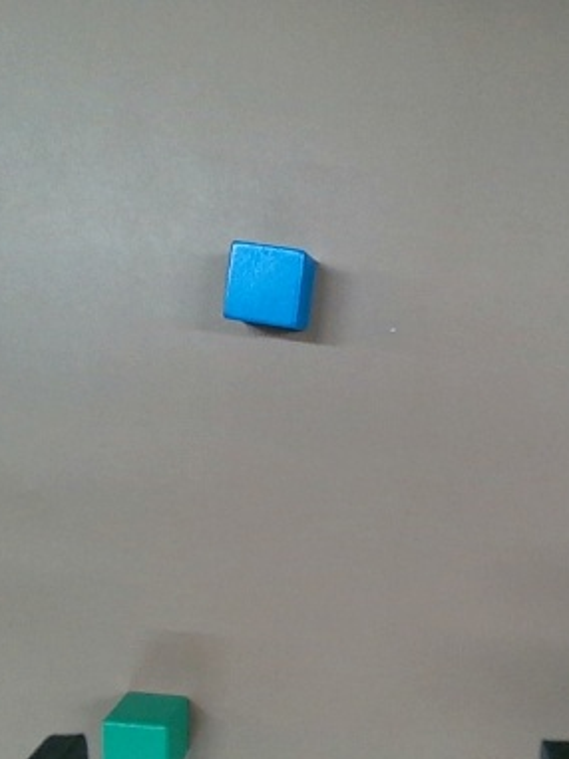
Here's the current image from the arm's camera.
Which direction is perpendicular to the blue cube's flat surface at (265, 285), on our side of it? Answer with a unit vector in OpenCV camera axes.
(-0.15, 0.05, -0.99)
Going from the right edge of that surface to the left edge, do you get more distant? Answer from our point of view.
yes
